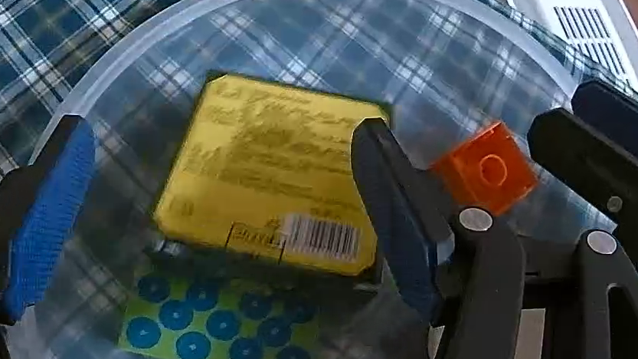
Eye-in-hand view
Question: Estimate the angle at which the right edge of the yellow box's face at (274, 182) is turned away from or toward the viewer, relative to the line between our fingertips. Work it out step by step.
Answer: Normal (right, down, forward): [0.04, -0.32, -0.95]
Line between the fingertips: [0.98, -0.04, 0.22]
Result: Toward the viewer by 9 deg

